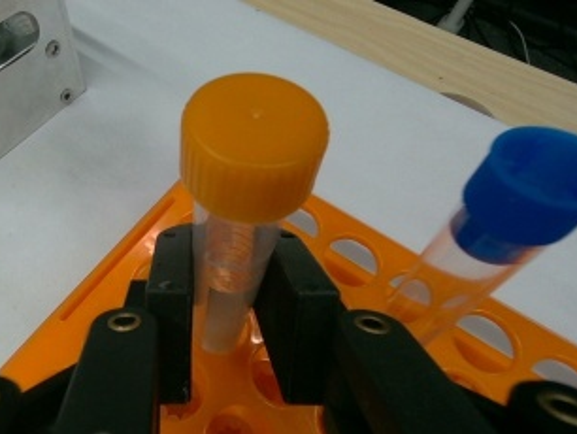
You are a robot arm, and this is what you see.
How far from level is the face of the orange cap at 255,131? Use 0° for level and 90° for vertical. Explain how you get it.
Normal (right, down, forward): (0.19, -0.55, -0.81)
Up: (0.22, -0.51, -0.83)
Result: 3 degrees

